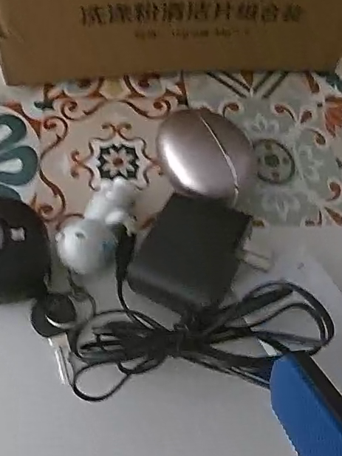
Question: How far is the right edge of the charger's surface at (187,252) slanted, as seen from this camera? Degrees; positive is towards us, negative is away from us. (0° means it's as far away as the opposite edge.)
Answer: 4

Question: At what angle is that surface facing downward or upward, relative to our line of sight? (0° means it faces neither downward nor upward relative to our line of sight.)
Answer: upward by 27 degrees

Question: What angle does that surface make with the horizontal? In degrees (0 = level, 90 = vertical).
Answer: 12 degrees

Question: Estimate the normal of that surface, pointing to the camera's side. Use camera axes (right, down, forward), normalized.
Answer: (-0.09, -0.50, -0.86)

